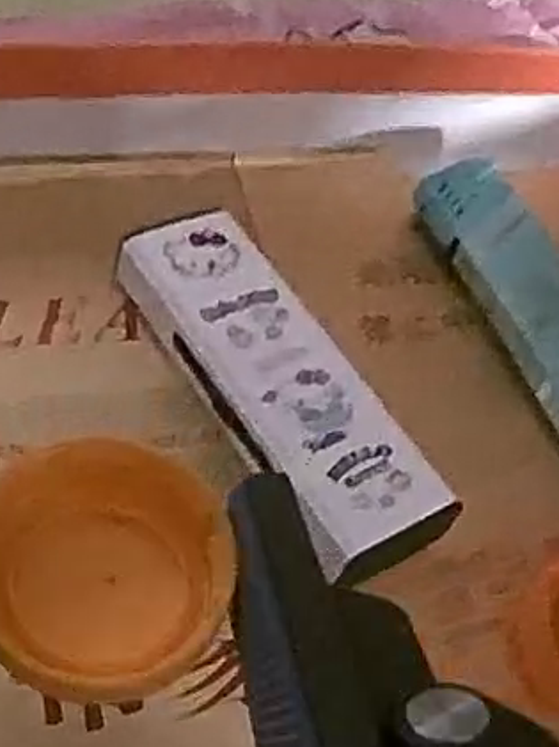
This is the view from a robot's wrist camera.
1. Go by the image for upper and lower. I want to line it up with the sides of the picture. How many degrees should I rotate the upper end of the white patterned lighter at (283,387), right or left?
turn it right by 38 deg
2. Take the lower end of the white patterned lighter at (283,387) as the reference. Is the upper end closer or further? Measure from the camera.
further
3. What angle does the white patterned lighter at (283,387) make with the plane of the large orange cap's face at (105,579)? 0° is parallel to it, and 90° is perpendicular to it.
18 deg
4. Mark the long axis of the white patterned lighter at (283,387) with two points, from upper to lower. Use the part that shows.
(150,219) and (414,556)
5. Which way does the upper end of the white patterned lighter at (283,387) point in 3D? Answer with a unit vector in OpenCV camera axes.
(-0.56, -0.71, 0.42)
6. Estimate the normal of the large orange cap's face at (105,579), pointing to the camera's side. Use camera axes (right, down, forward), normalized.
(0.22, -0.29, -0.93)
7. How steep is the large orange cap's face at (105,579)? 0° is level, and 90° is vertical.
17 deg
